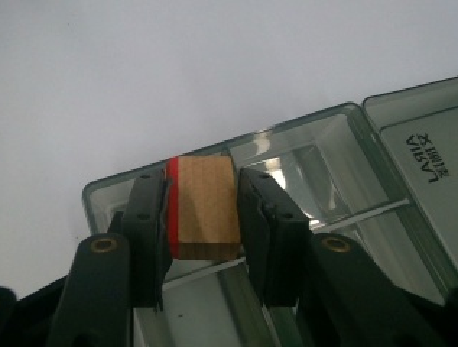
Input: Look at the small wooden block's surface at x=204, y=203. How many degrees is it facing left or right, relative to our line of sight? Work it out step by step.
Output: Normal (right, down, forward): (0.14, -0.52, -0.84)
Result: Right by 5 deg.
